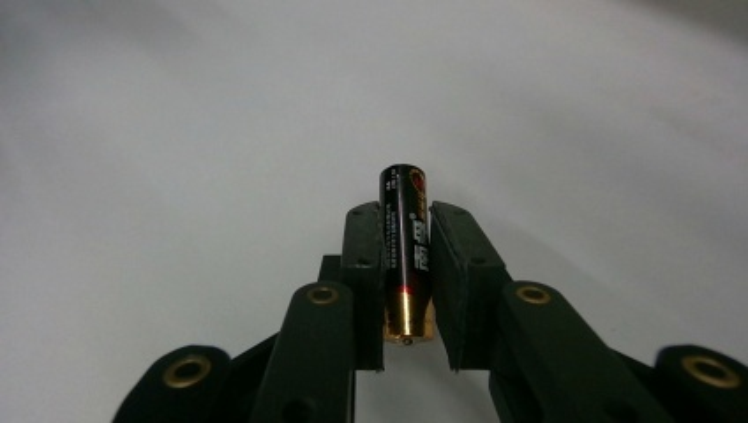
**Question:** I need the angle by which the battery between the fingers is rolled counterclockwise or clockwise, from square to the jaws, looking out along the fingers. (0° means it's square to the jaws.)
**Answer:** 1 deg counterclockwise

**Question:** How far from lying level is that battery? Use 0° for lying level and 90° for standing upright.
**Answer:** 2 deg

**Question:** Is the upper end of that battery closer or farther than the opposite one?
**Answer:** farther

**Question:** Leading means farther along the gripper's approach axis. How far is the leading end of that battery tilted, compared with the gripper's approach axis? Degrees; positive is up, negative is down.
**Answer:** 46

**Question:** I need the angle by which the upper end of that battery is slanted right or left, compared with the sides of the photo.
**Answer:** 3 deg left

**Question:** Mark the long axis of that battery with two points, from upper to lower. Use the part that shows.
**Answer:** (401, 164) and (410, 344)

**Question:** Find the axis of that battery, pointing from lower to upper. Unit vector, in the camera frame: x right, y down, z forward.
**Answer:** x=-0.01, y=-0.90, z=0.44

